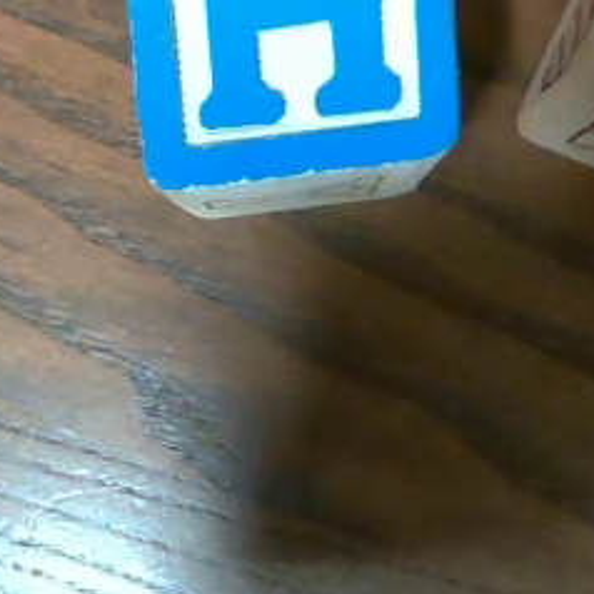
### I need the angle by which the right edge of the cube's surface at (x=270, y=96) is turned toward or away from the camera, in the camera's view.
Toward the camera by 3°

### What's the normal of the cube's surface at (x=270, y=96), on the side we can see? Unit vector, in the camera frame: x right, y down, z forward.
x=-0.02, y=-0.01, z=-1.00

